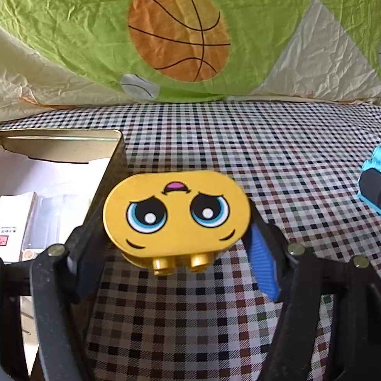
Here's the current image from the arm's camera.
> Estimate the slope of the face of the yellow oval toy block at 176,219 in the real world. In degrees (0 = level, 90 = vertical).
21 deg
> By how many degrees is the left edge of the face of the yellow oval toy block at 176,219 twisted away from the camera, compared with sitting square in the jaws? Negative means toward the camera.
-4
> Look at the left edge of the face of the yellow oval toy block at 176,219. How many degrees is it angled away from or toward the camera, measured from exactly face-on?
5 deg toward
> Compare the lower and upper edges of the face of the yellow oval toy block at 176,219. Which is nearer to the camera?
Lower
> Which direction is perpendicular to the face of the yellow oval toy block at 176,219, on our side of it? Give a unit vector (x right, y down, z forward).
[0.13, -0.44, -0.89]
